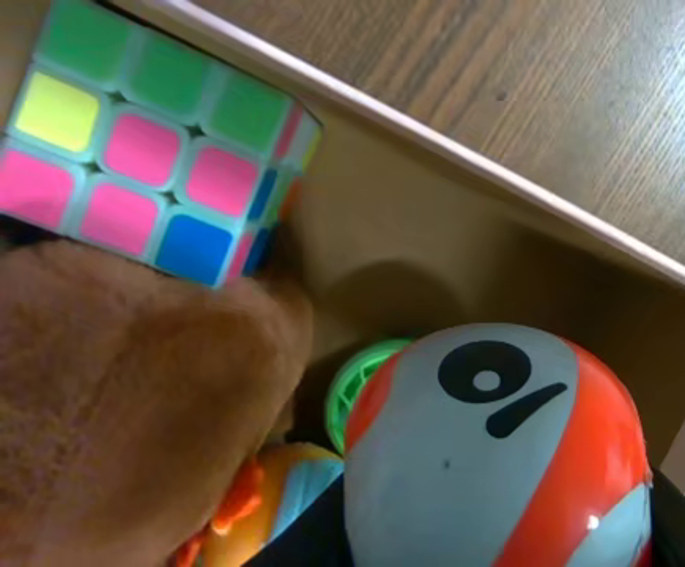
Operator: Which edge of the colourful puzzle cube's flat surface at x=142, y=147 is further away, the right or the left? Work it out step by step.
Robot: Normal (right, down, forward): [-0.09, 0.18, -0.98]
Result: Left
